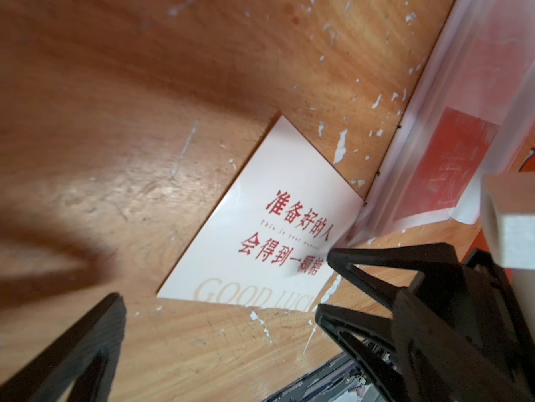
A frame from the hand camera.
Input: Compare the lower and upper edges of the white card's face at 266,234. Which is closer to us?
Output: the upper edge
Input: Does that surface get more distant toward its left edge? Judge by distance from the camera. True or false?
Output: false
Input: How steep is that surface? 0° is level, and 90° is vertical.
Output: 0°
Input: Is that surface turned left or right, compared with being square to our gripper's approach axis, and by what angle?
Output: 33° right
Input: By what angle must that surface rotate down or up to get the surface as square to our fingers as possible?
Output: turn it 4° up
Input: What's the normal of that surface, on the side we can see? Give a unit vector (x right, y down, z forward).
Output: x=0.57, y=0.53, z=-0.62
